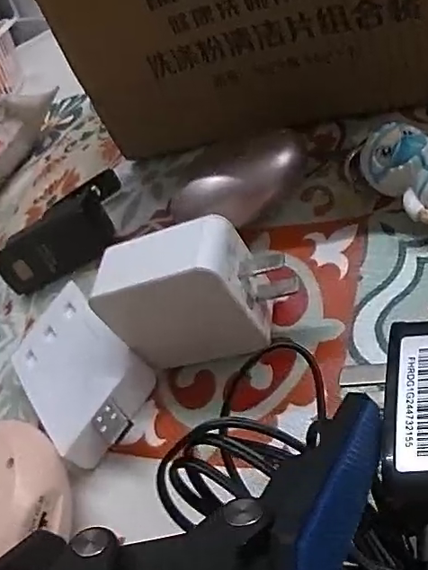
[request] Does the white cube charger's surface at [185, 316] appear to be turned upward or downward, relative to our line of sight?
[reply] down
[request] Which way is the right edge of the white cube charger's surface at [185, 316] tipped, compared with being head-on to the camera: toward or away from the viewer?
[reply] toward
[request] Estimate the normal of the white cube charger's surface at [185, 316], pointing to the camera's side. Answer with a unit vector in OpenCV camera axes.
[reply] x=-0.17, y=0.74, z=-0.65
